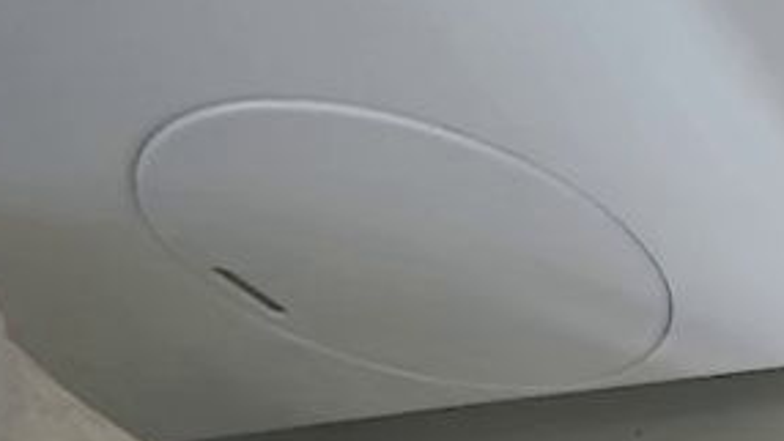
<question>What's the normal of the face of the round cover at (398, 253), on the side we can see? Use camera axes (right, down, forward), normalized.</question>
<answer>(-0.26, 0.81, -0.53)</answer>
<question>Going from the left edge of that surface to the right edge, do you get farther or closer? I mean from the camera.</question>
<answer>Closer</answer>
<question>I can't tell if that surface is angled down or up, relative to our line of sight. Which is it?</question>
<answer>Down</answer>
